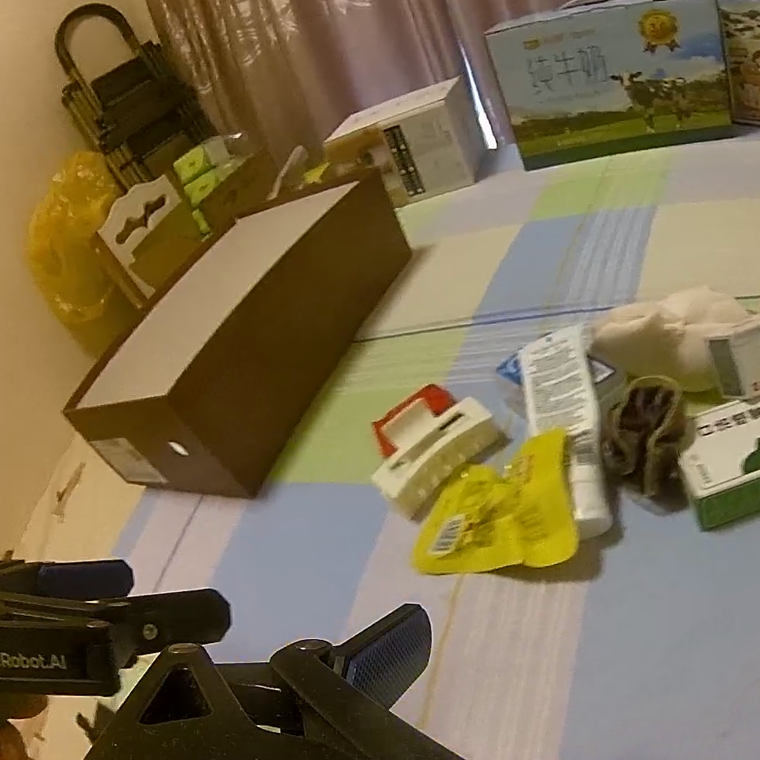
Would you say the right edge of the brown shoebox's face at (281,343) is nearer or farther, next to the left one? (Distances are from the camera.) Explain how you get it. Normal (right, down, forward): x=0.80, y=-0.01, z=-0.60
Result: Farther.
